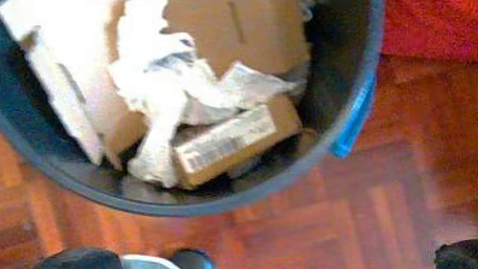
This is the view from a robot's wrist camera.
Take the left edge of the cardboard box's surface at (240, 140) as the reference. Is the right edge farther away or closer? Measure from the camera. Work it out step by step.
Normal (right, down, forward): [0.19, -0.13, -0.97]
Result: Farther away
